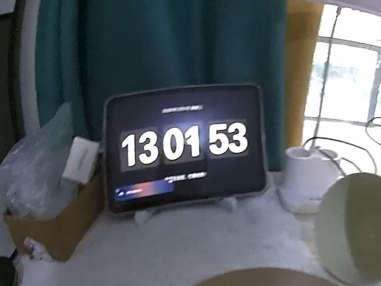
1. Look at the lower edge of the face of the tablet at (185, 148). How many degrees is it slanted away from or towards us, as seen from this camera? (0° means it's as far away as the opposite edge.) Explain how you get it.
Normal (right, down, forward): x=0.02, y=-0.21, z=-0.98
Result: towards by 11°
